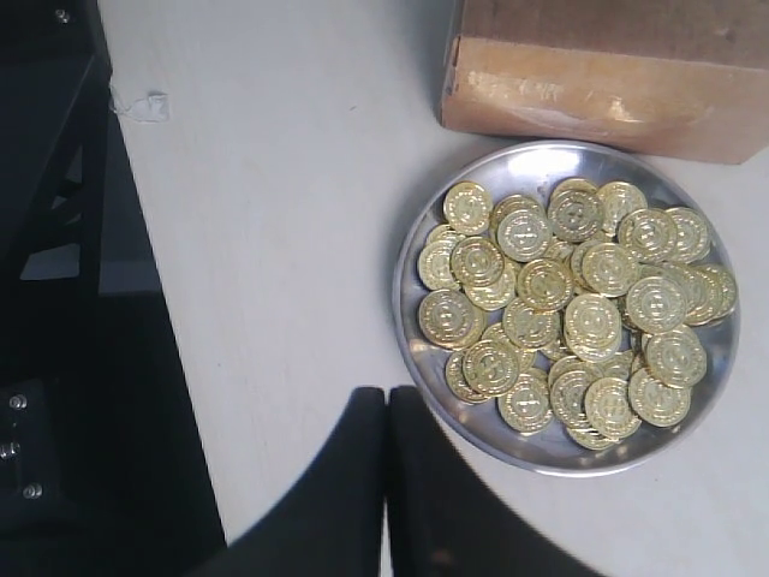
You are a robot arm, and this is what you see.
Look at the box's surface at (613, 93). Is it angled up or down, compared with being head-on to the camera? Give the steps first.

Normal (right, down, forward): [-0.15, 0.97, -0.20]
Result: down

